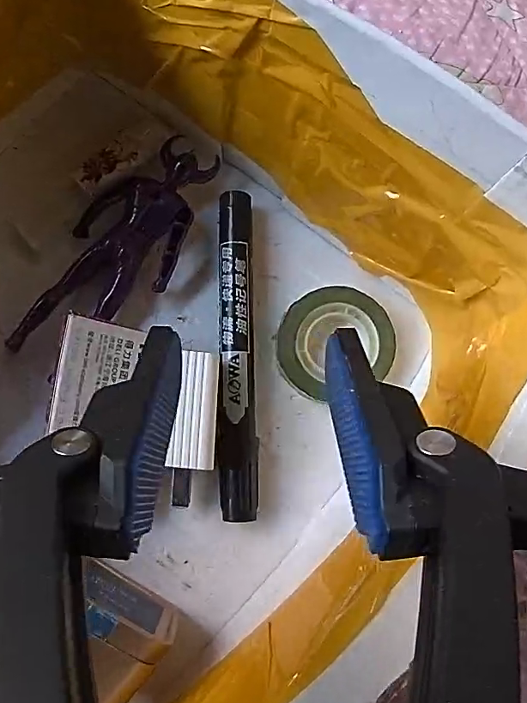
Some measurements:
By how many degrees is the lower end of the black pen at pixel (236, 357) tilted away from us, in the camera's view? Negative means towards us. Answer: -10
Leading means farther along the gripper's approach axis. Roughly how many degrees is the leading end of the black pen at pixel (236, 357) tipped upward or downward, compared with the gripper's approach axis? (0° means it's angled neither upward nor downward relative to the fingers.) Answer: 50 deg up.
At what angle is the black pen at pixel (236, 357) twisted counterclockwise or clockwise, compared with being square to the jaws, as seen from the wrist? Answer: 2 deg CCW.
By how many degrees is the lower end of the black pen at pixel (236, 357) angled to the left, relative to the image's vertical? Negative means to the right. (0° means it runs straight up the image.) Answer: -1
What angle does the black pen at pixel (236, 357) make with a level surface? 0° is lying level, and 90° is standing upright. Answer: 1 deg.
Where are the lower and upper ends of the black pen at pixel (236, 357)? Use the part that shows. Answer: (239, 521) and (234, 190)
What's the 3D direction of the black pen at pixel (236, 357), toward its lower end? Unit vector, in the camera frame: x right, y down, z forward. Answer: x=0.03, y=0.98, z=-0.17
